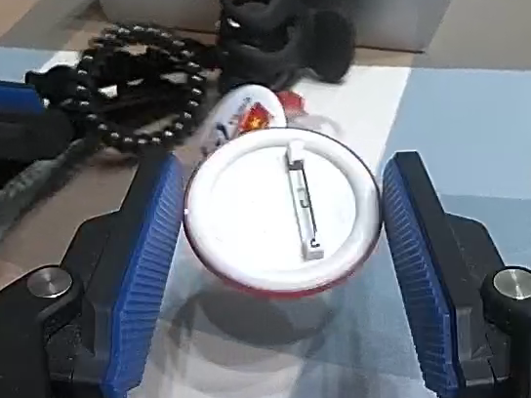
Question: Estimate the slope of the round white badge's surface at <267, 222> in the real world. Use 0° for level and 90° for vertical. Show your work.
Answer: Normal (right, down, forward): (0.00, -0.40, -0.92)
Up: (-0.24, -0.65, -0.72)
Result: 23 degrees

